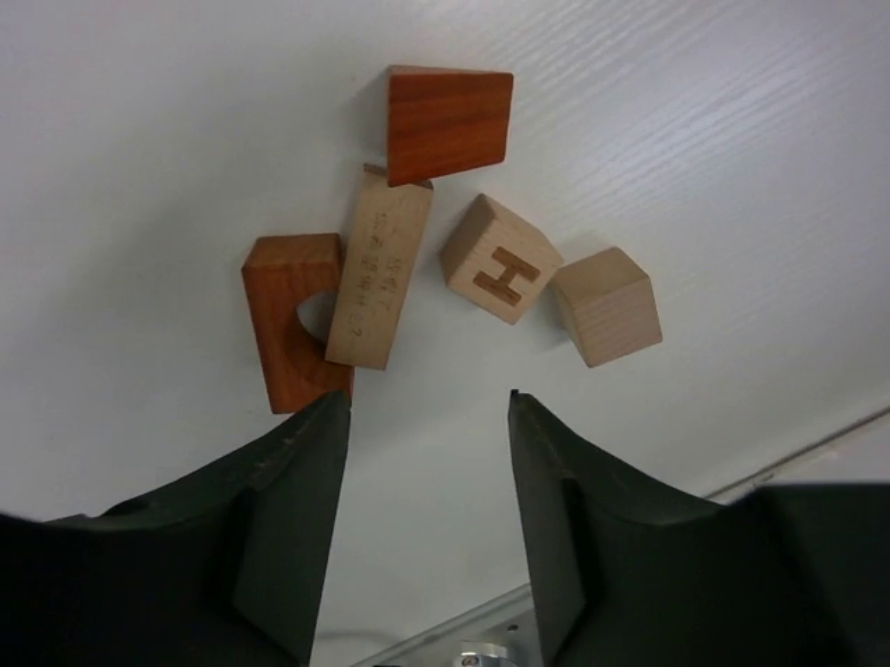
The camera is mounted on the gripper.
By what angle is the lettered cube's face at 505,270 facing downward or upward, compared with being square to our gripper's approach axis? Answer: 20° up
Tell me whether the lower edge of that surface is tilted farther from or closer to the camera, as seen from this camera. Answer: Farther
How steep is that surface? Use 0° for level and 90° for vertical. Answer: 1°
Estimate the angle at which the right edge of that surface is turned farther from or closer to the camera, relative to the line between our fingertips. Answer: 5° farther
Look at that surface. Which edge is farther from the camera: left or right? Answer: Right
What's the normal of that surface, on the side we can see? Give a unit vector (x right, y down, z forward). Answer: (0.09, 0.49, -0.87)
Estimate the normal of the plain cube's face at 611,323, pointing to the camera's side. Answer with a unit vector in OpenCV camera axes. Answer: (0.08, 0.48, -0.87)
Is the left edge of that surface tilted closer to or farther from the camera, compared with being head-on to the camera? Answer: Closer
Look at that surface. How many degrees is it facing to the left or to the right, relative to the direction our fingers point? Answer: 5° right
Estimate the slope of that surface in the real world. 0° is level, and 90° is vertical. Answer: 2°
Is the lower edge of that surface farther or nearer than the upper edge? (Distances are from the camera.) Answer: Farther
